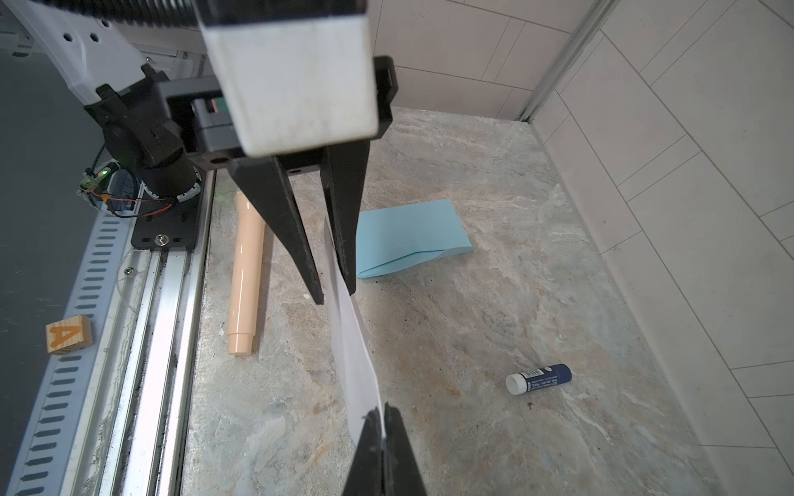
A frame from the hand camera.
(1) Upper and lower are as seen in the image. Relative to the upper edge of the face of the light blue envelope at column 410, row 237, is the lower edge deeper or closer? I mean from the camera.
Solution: Closer
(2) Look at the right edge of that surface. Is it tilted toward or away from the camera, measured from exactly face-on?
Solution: Away
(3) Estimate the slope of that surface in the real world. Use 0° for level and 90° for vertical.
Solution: 1 degree
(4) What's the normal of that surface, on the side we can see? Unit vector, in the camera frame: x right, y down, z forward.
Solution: [0.27, -0.51, -0.81]
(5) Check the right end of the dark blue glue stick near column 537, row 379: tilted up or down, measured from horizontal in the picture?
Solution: Up
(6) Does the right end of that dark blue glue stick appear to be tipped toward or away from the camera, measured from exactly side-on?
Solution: Away
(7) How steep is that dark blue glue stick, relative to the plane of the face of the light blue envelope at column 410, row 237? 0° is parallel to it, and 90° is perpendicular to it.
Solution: 2 degrees
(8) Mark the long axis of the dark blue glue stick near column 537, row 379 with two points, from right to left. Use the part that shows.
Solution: column 570, row 371 and column 506, row 386
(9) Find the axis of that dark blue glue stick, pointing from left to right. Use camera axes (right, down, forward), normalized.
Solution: [0.95, -0.06, 0.32]
